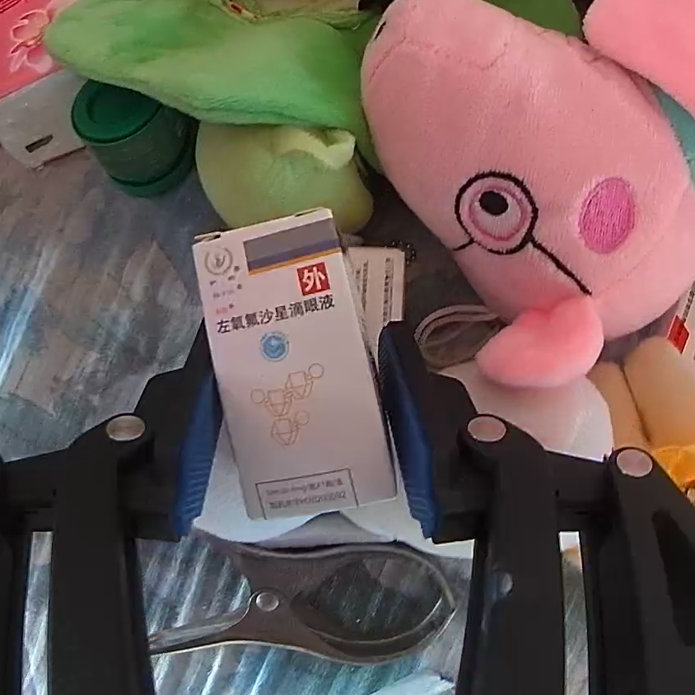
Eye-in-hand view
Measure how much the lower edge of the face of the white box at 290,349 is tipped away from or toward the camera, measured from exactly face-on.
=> 3° toward
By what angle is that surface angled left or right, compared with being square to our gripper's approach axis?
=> 11° left
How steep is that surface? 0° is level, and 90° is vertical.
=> 8°
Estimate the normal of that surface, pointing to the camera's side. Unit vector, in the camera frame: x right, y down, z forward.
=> (-0.06, -0.05, -1.00)
